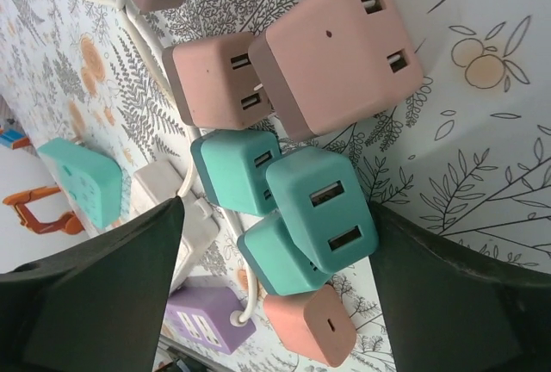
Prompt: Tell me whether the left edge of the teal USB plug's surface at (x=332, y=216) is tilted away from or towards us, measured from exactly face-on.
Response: Towards

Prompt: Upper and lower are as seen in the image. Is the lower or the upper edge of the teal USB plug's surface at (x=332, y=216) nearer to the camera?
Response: Upper

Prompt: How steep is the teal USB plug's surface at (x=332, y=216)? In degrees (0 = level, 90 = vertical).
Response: 59 degrees

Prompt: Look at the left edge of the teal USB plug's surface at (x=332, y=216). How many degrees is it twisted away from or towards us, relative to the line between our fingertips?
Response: 10 degrees towards

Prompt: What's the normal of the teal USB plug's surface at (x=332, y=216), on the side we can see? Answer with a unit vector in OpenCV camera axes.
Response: [0.17, 0.14, -0.98]

